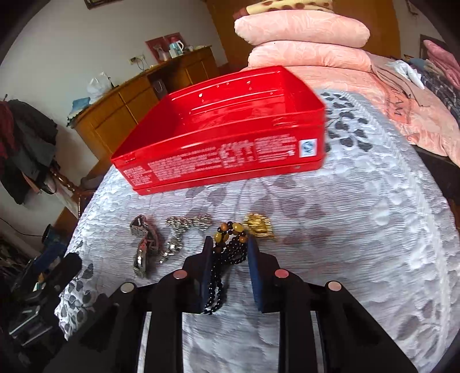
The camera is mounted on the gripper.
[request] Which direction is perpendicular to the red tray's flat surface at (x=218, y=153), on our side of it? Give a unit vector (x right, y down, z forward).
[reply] [-0.07, 0.74, -0.66]
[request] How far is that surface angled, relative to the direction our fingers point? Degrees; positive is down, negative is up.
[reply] 36
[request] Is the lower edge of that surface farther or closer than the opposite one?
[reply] farther
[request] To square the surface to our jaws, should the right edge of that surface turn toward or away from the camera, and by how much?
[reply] turn it 4 deg away from the camera
